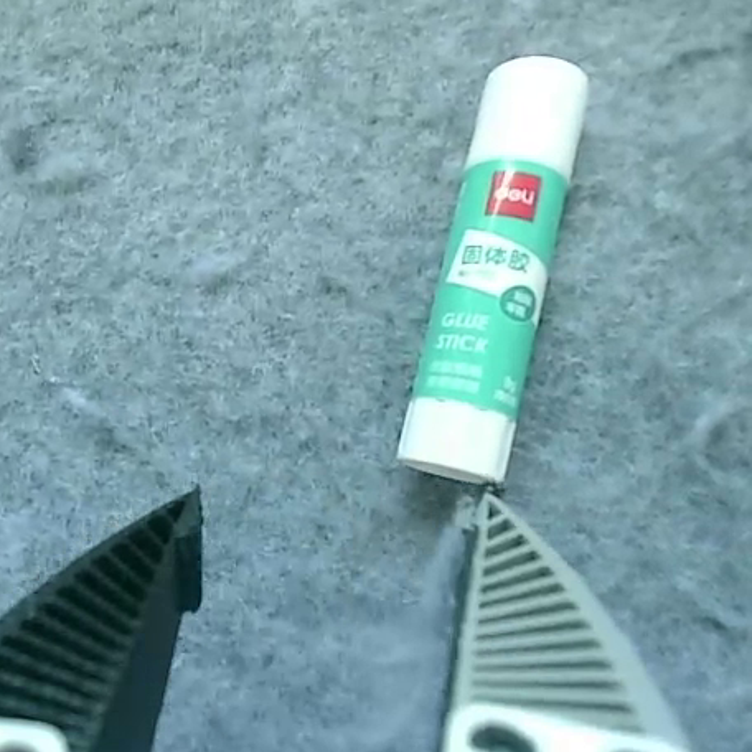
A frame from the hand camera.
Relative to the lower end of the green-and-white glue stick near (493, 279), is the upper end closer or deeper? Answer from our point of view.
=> Deeper
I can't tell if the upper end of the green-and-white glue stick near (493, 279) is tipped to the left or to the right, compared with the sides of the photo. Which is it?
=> Right
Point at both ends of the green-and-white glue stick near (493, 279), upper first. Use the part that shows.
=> (546, 56) and (447, 477)
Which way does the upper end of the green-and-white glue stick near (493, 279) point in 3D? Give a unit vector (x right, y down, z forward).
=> (0.23, -0.95, 0.21)
